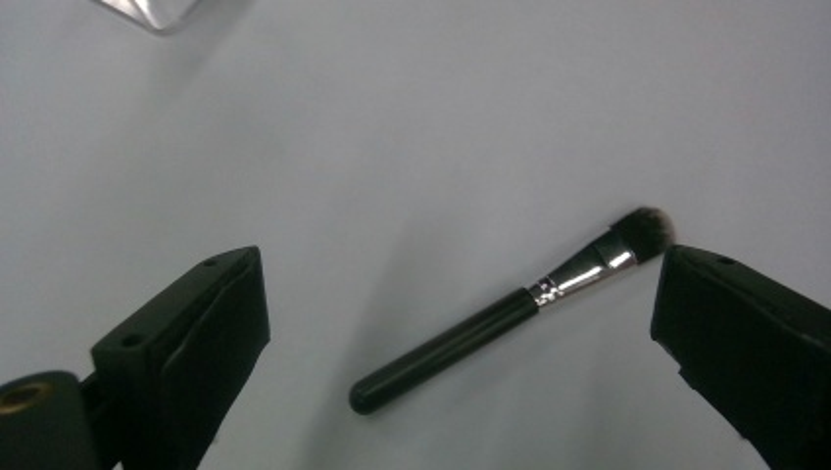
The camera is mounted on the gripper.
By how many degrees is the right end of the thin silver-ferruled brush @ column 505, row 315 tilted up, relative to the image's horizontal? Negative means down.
30
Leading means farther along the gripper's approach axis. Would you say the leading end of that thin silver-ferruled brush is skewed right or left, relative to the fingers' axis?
Right.
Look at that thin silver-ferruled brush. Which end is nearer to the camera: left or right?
Left.
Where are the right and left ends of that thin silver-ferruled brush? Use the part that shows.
column 669, row 218 and column 351, row 404
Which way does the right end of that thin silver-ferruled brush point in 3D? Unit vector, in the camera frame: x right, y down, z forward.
[0.87, -0.45, 0.19]
